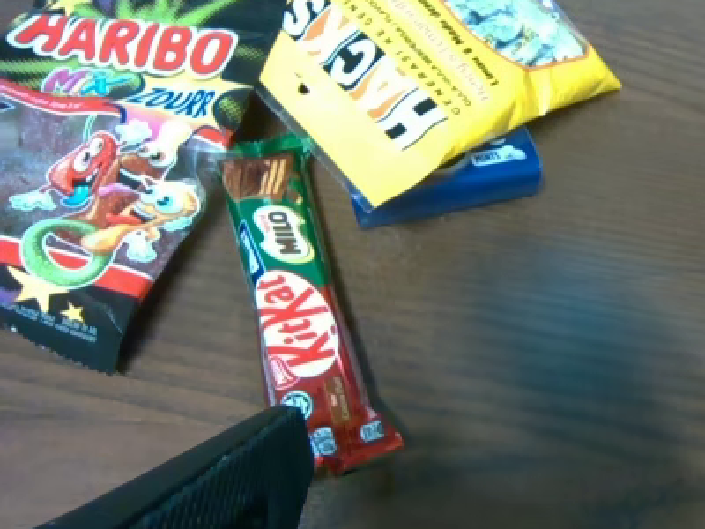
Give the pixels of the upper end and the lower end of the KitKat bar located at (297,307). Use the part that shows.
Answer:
(249,142) and (346,470)
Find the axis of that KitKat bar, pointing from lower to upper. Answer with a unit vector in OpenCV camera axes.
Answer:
(-0.28, -0.82, 0.50)
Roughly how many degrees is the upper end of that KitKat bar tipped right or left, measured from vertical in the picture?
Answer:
16° left.
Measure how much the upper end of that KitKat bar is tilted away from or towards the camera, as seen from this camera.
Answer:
30° away.
